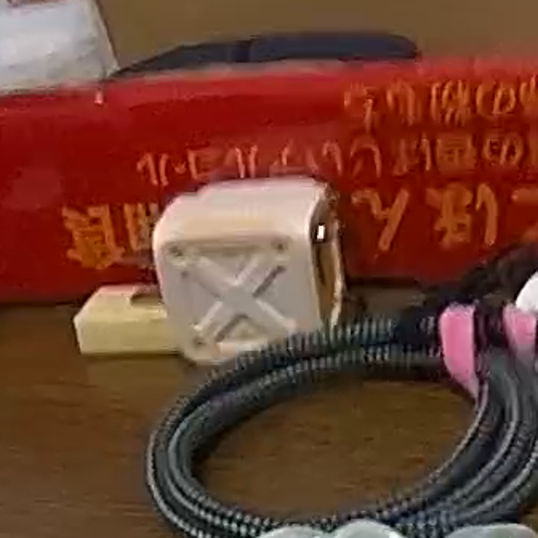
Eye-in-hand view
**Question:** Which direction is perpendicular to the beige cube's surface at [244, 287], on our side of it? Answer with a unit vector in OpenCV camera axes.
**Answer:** [-0.22, 0.43, -0.88]

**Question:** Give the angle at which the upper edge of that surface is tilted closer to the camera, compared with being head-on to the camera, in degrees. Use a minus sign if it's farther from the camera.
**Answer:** 27

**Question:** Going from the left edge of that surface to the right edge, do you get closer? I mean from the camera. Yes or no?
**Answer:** yes

